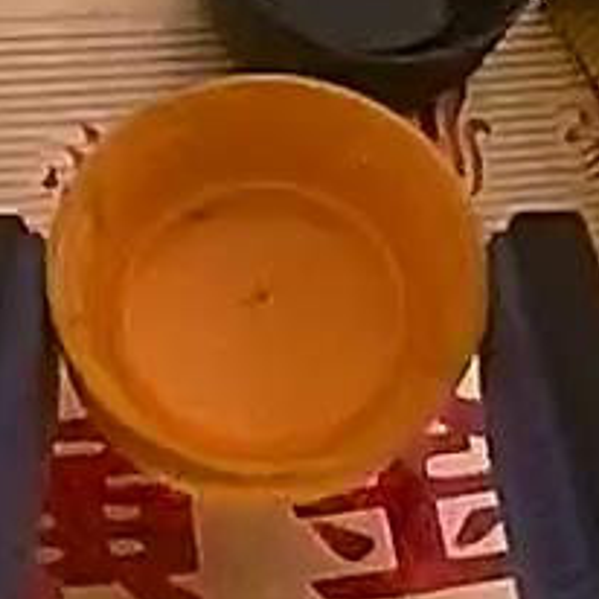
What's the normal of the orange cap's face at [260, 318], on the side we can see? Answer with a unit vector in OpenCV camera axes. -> [0.08, -0.13, -0.99]
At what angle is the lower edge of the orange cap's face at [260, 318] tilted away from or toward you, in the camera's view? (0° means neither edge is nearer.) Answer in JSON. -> {"direction": "toward", "degrees": 7}
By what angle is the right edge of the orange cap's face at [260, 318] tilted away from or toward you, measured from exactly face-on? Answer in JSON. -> {"direction": "away", "degrees": 3}
